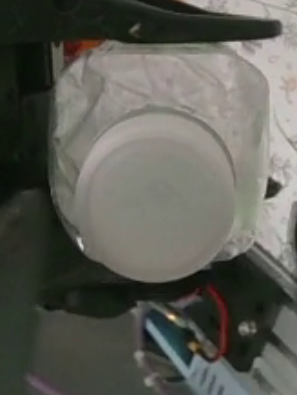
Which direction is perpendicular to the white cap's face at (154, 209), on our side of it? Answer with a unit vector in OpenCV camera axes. [-0.12, 0.32, -0.94]
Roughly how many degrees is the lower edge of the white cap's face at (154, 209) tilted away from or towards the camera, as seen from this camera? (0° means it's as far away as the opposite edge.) Away from the camera by 20 degrees
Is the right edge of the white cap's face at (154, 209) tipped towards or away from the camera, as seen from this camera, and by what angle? Towards the camera by 7 degrees
